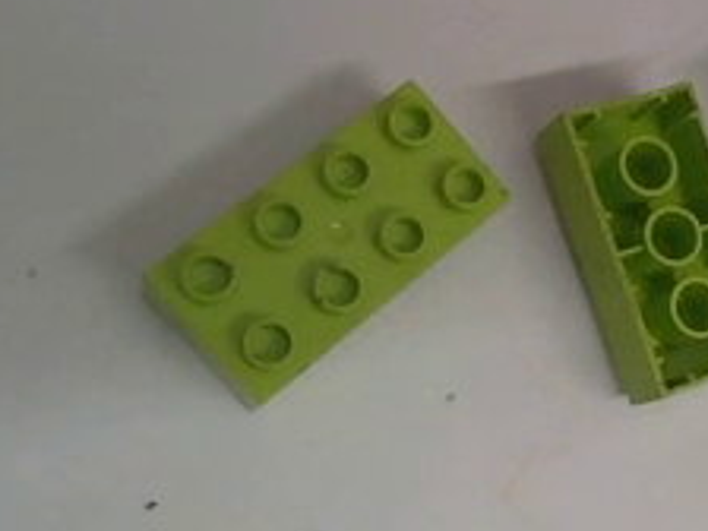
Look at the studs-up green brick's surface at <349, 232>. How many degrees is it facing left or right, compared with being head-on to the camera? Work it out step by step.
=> Normal (right, down, forward): x=0.16, y=-0.20, z=-0.97
Result: 9 deg right
